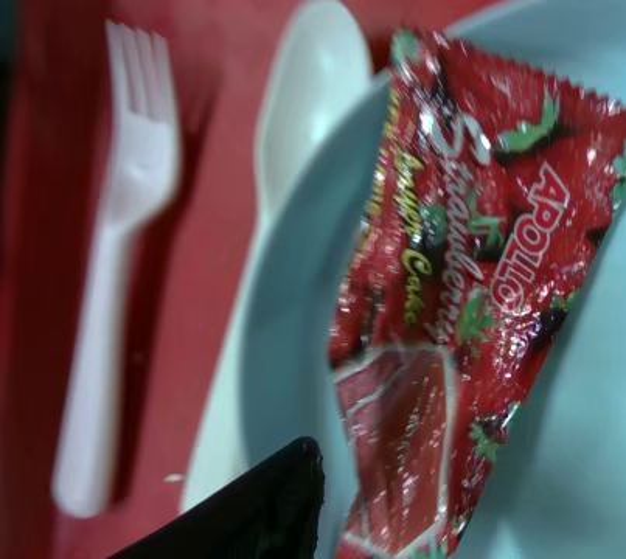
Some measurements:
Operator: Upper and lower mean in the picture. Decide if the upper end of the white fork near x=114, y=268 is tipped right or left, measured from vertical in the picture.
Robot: Right
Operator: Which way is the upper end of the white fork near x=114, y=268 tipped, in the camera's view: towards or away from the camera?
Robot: Towards
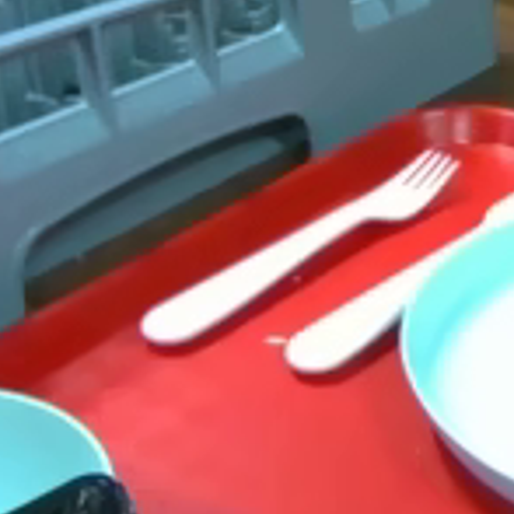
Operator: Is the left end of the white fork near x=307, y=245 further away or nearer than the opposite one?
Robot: Nearer
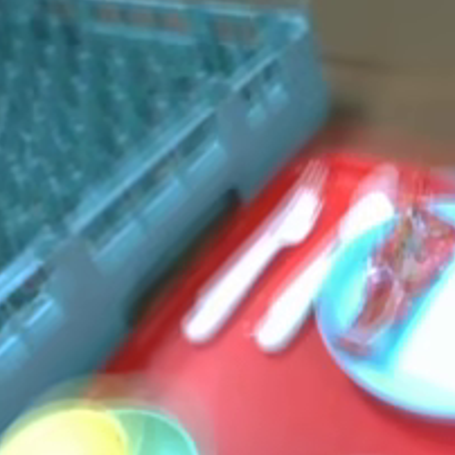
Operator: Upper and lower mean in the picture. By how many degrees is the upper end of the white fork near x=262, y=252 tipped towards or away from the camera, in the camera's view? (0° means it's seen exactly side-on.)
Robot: Away by 32 deg
